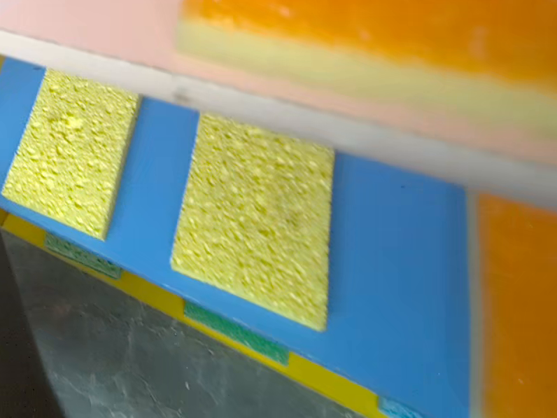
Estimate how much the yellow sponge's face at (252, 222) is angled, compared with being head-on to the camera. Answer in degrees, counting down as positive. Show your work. Normal (right, down, forward): [0.11, -0.28, -0.95]
Result: -15
